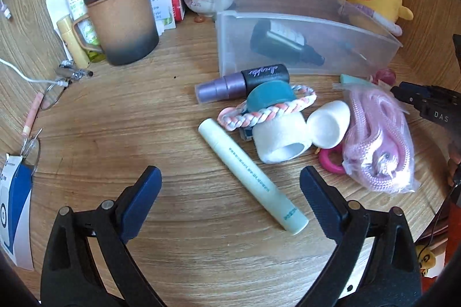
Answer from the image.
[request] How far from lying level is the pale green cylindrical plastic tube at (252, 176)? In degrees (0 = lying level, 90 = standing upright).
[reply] 1°
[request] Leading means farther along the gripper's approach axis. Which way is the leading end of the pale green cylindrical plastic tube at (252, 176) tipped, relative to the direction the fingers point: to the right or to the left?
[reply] left
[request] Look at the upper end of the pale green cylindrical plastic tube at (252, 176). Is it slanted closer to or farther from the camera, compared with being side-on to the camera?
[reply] farther
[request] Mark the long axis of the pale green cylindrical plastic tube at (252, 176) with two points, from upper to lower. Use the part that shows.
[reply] (203, 121) and (302, 229)
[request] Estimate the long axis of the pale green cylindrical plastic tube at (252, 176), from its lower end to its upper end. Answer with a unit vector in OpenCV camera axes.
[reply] x=-0.62, y=-0.72, z=0.32
